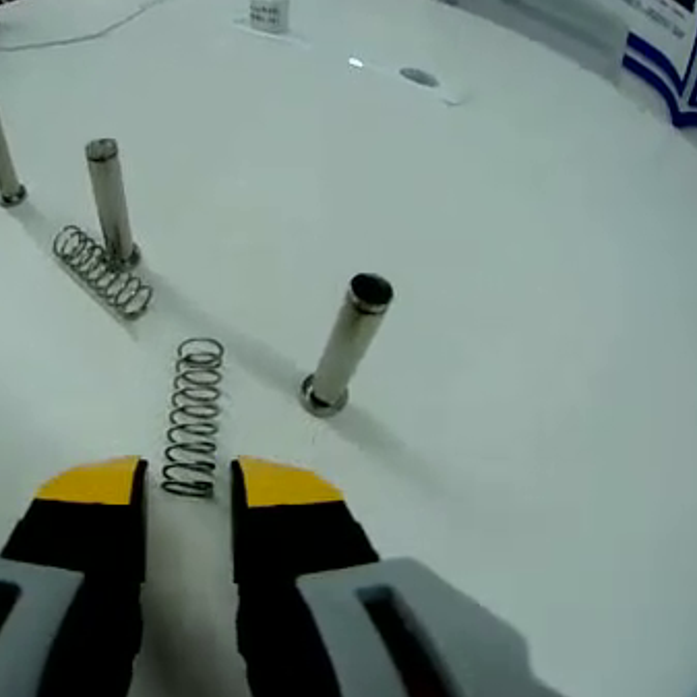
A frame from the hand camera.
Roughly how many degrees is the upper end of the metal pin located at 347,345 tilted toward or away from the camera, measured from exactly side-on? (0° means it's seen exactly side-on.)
toward the camera by 56 deg
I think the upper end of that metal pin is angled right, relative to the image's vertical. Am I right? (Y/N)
Y
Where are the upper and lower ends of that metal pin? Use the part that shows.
379,276 and 311,412
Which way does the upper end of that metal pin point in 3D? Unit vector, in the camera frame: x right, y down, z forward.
x=0.27, y=-0.53, z=-0.81
